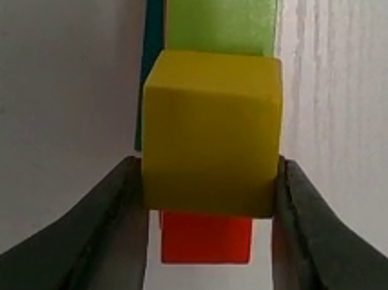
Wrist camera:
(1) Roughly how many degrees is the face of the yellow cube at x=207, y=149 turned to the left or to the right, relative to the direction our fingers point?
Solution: 1 degree left.
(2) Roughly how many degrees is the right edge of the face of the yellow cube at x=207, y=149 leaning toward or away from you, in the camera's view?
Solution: 4 degrees toward.
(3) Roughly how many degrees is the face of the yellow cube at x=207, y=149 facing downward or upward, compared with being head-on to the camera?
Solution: 23 degrees down.
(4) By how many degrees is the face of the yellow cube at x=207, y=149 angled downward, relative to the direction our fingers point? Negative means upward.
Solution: -32
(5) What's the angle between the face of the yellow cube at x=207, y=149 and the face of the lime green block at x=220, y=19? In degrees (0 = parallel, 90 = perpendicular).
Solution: 11 degrees.
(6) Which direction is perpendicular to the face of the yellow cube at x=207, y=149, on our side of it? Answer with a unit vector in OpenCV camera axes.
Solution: (-0.08, 0.39, -0.92)
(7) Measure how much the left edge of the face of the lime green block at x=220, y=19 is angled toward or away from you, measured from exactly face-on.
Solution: 5 degrees toward.
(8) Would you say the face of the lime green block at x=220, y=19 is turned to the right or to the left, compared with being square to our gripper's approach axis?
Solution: Right.
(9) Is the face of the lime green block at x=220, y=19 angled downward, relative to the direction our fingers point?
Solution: Nope.
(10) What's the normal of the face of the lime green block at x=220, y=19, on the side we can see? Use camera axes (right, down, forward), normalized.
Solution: (0.04, 0.26, -0.96)
